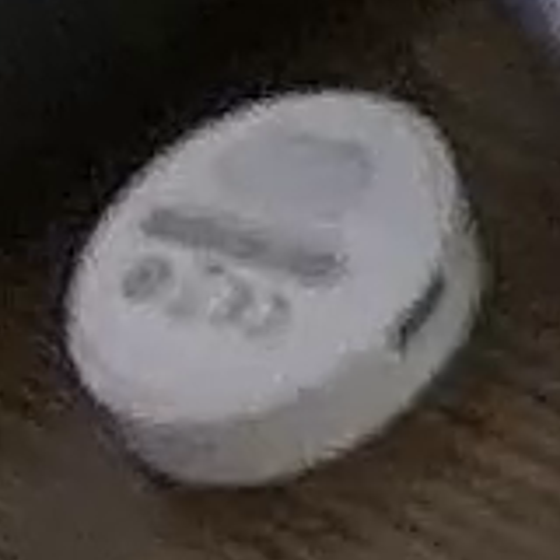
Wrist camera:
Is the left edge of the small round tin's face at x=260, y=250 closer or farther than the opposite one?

farther

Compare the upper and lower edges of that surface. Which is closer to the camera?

the lower edge

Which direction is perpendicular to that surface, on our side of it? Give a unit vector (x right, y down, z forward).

(-0.39, -0.71, -0.59)

